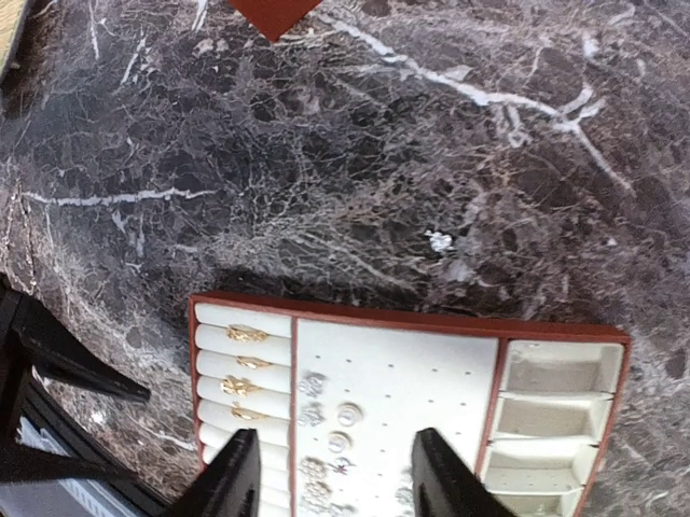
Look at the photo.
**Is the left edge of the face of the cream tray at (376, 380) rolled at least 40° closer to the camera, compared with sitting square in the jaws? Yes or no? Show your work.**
Normal (right, down, forward): [-0.28, 0.03, -0.96]
Line between the fingertips: [1.00, -0.01, 0.02]
Result: no

